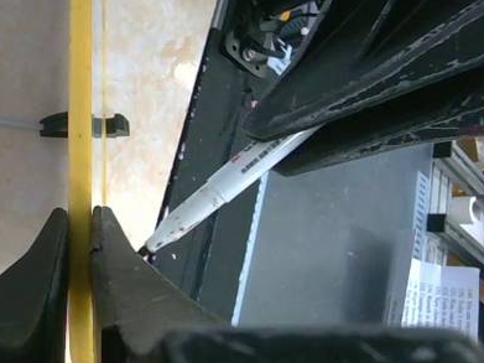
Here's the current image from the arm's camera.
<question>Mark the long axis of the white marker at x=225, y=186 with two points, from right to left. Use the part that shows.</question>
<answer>x=310, y=121 and x=145, y=247</answer>
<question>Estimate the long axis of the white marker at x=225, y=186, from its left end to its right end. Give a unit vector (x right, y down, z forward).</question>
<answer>[0.78, -0.62, 0.02]</answer>
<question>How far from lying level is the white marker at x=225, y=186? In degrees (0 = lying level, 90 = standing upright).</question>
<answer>41°</answer>
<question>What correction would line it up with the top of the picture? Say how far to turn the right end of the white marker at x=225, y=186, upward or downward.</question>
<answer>turn it 37° downward</answer>
